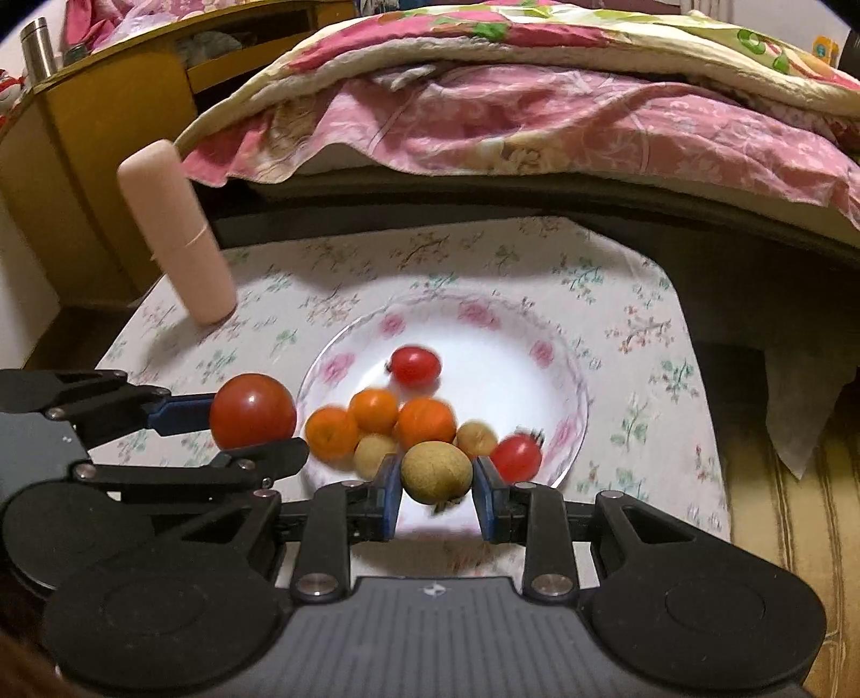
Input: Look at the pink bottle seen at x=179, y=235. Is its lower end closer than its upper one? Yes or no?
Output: No
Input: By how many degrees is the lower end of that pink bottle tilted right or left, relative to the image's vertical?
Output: Right by 26 degrees
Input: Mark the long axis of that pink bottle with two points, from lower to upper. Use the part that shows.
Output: x=224, y=320 and x=140, y=150
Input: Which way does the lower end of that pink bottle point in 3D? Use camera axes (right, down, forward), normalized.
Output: [0.10, 0.67, 0.74]
